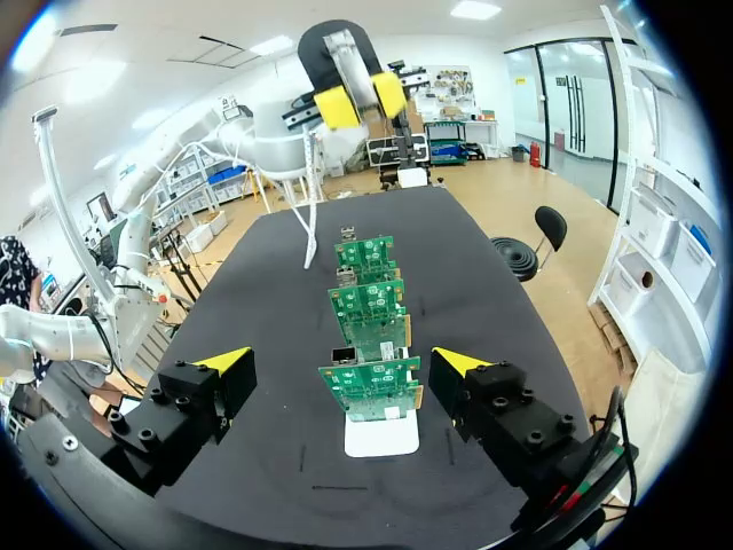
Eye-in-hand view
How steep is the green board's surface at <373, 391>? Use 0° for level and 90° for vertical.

90°

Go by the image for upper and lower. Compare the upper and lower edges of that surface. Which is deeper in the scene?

lower

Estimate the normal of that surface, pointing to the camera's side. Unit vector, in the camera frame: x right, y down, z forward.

[0.04, 0.61, -0.79]

